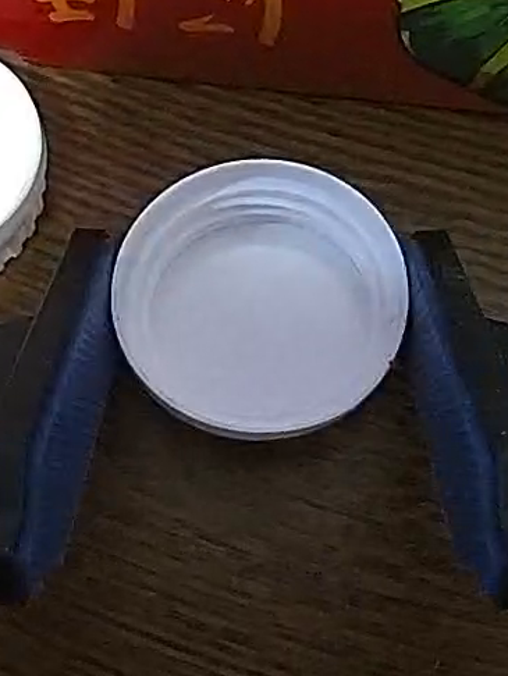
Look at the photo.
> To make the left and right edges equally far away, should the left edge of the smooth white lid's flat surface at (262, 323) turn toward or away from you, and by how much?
Turn it toward me by 3 deg.
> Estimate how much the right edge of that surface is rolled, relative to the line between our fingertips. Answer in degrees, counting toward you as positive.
3
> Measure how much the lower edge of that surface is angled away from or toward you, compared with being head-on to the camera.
Toward me by 19 deg.
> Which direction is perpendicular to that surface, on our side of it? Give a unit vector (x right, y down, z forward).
x=-0.05, y=-0.31, z=-0.95
